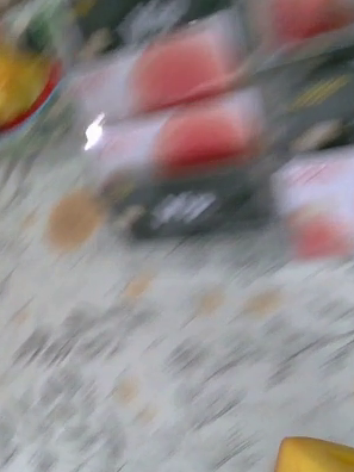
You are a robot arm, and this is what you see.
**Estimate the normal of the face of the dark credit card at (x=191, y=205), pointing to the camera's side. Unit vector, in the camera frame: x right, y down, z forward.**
[-0.17, 0.76, -0.63]

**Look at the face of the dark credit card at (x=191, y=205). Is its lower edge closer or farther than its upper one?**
Farther.

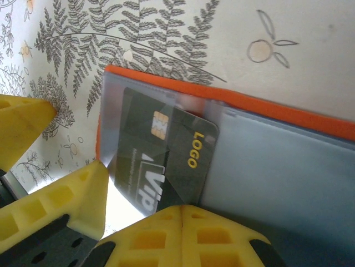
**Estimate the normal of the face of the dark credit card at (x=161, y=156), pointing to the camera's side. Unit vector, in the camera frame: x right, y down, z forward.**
[-0.58, 0.13, -0.80]

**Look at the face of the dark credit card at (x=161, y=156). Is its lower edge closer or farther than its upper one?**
Farther.

